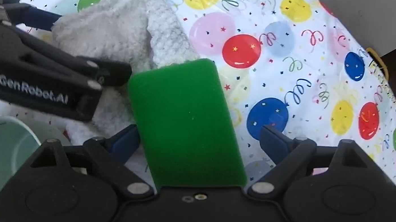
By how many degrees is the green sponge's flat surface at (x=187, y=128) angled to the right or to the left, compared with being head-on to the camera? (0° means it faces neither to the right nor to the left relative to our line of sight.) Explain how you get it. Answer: Normal (right, down, forward): [0.10, -0.05, -0.99]
Result: 3° right
